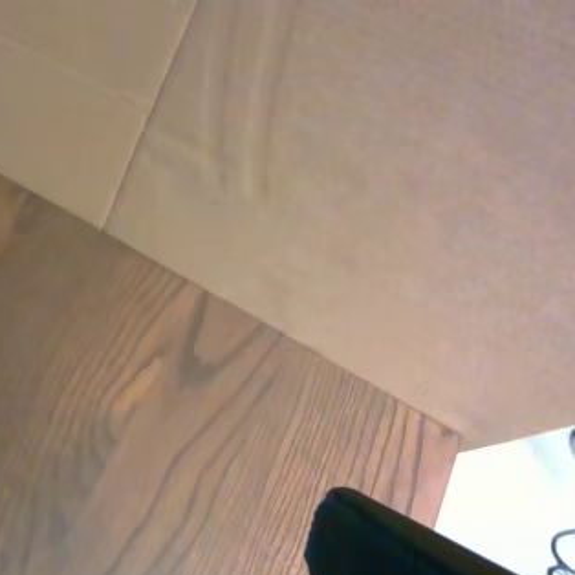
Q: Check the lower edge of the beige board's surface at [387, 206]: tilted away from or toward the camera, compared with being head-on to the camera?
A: away
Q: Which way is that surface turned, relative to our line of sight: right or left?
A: left
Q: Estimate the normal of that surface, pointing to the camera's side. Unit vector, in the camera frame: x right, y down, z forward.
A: [-0.32, 0.73, -0.61]
